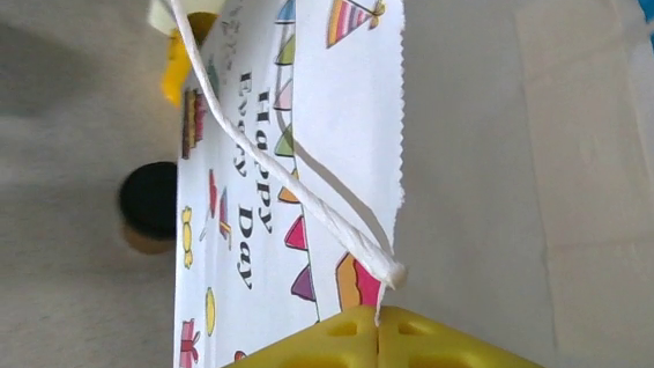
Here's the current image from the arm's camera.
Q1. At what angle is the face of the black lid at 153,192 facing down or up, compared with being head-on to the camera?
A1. up by 26°

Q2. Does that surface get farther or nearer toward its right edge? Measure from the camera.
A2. farther

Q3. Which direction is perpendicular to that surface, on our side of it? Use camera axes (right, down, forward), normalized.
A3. [0.42, -0.45, -0.79]

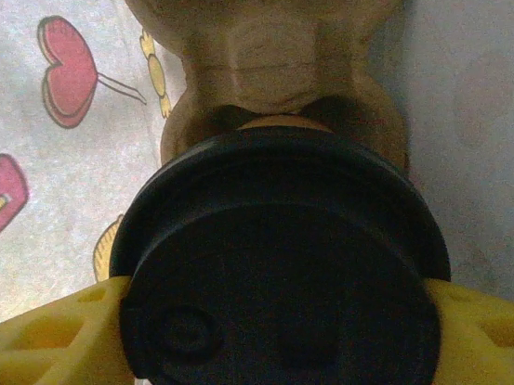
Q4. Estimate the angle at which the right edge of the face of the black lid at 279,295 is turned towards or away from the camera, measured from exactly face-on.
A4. towards by 1°

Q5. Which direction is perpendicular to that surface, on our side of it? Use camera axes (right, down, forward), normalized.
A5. [-0.07, 0.39, -0.92]

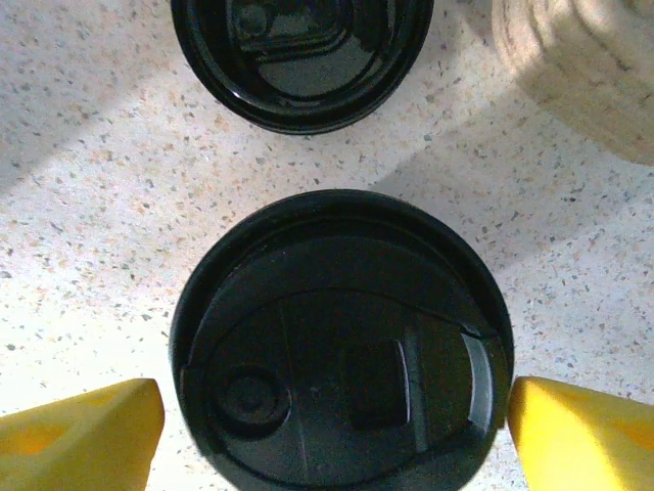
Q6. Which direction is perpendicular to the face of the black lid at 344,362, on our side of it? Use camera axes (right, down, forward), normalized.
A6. [-0.02, 0.15, -0.99]

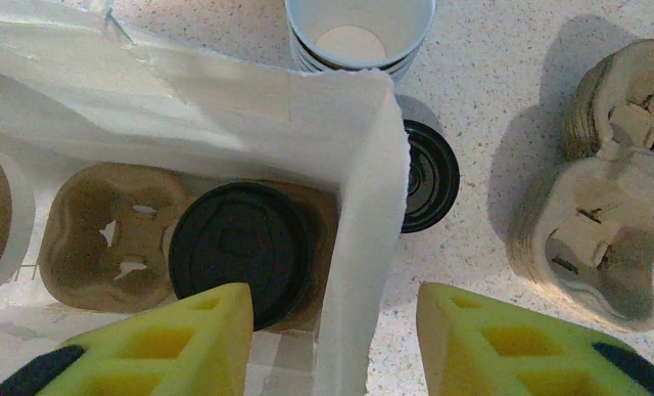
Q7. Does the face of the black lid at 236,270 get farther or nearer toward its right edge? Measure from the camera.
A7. nearer

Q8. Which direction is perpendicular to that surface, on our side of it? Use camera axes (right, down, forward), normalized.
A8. [-0.10, -0.08, -0.99]

